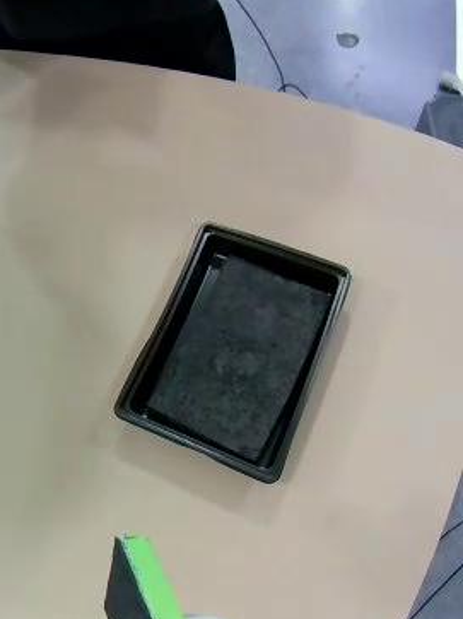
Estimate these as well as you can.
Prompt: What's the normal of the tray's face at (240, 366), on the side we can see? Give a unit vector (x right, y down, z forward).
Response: x=0.00, y=-0.46, z=-0.89

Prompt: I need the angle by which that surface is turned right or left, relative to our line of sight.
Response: 1 deg right

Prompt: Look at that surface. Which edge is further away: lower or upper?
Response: Upper

